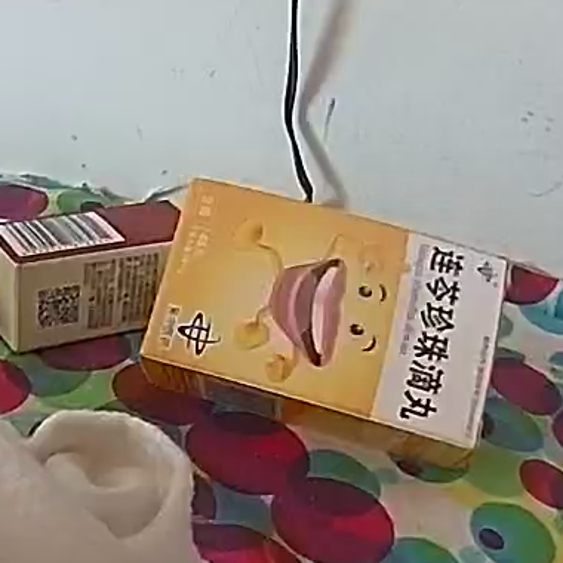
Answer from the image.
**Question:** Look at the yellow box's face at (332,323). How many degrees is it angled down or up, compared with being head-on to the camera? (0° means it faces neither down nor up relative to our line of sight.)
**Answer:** up by 17°

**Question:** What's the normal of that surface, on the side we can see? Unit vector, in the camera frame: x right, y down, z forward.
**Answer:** [0.03, -0.34, -0.94]

